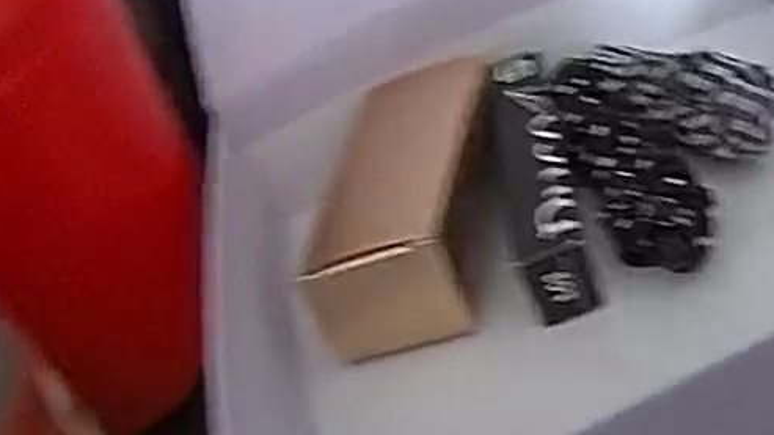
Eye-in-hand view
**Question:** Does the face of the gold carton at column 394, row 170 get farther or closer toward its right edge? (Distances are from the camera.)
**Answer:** closer

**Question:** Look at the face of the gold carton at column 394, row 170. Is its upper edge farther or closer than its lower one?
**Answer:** farther

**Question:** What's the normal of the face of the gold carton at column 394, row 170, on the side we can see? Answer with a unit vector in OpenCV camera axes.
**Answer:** (-0.40, -0.76, -0.51)

